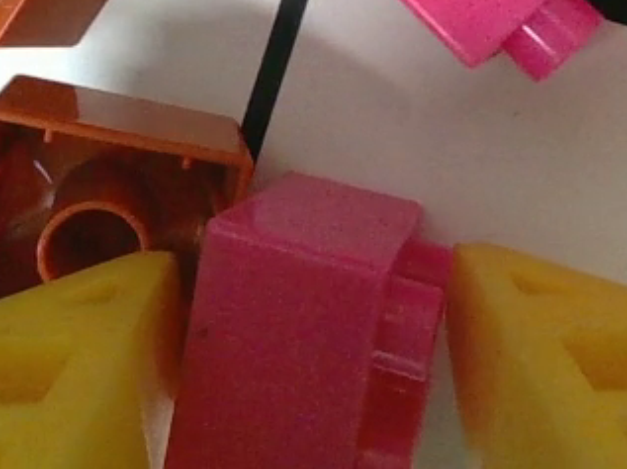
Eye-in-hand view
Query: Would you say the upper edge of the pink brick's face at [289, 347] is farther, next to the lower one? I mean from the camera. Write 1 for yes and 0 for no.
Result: 0
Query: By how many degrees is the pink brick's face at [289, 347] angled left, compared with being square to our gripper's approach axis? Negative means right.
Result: 14
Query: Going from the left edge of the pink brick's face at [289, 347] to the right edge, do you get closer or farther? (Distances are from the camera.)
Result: Closer
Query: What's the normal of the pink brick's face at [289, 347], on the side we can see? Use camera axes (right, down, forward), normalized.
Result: (-0.20, 0.26, -0.95)
